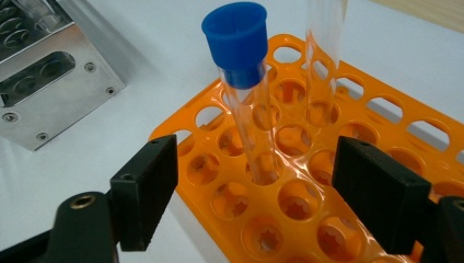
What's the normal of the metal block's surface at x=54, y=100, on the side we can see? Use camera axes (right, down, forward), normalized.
[0.64, 0.59, -0.49]
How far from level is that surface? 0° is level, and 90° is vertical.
89°
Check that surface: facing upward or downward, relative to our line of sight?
Down
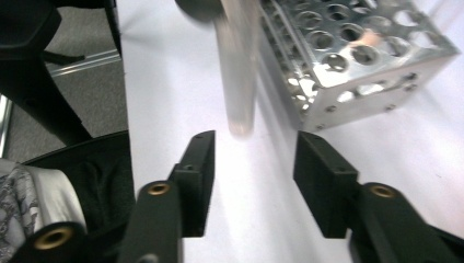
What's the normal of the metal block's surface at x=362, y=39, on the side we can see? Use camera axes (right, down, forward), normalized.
[-0.07, -0.42, -0.91]
